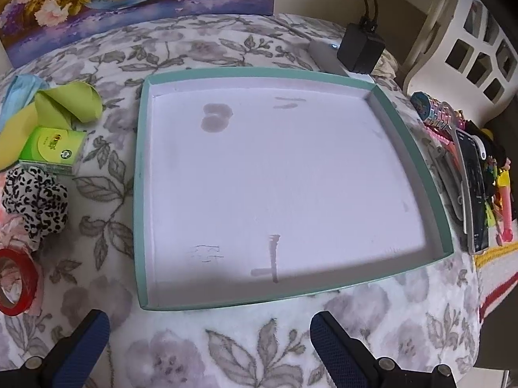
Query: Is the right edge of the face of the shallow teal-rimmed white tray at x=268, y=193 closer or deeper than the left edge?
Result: Deeper.
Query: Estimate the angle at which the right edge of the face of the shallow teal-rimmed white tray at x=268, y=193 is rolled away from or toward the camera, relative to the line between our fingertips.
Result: 2 deg toward the camera.
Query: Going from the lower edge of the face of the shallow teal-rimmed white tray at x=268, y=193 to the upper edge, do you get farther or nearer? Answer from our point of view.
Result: Farther.
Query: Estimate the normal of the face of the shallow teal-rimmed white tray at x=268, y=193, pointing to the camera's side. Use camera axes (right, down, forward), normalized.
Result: x=0.16, y=-0.46, z=-0.88
